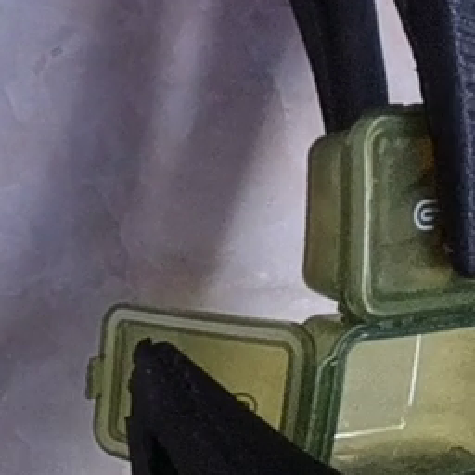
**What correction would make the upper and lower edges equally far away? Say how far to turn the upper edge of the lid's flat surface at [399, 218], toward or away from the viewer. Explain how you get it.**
Normal (right, down, forward): [0.13, 0.09, -0.99]
Result: Turn it 4 deg away from the viewer.

